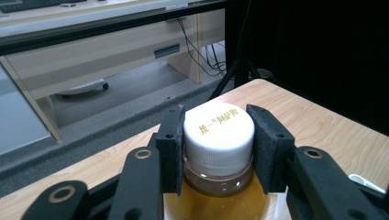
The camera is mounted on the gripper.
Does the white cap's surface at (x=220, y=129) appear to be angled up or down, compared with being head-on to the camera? up
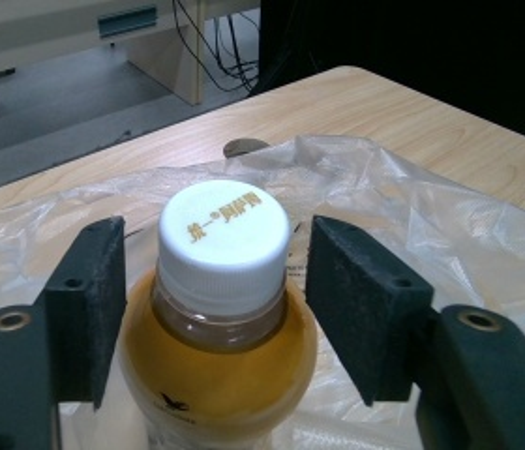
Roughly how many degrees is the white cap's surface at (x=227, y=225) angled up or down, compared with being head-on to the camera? 43 degrees up
